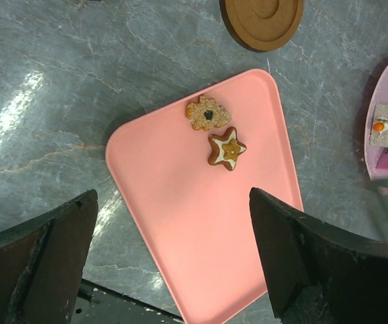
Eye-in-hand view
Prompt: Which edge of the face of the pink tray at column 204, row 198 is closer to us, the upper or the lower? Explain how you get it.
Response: Normal (right, down, forward): x=0.44, y=0.20, z=-0.87
Result: Upper.

